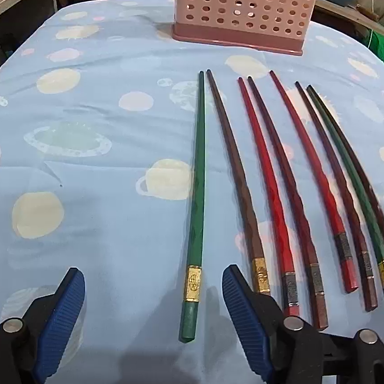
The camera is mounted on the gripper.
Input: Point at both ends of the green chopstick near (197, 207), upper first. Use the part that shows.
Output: (200, 71) and (186, 342)
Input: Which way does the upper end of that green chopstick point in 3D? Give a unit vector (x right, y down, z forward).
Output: x=0.05, y=-0.81, z=0.59
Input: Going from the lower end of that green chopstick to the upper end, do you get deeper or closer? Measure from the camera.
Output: deeper
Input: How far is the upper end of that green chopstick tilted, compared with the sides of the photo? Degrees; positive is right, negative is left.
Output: 3
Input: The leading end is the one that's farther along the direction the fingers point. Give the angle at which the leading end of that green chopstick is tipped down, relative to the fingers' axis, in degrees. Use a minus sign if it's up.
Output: -40
